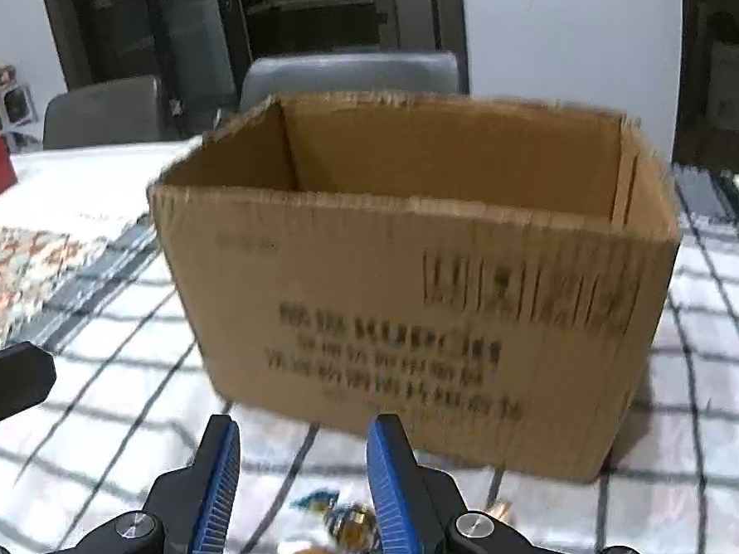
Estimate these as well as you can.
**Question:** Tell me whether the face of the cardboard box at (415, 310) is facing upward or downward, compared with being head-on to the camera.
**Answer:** downward

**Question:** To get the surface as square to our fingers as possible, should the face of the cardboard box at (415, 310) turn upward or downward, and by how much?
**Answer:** turn it 26 degrees upward

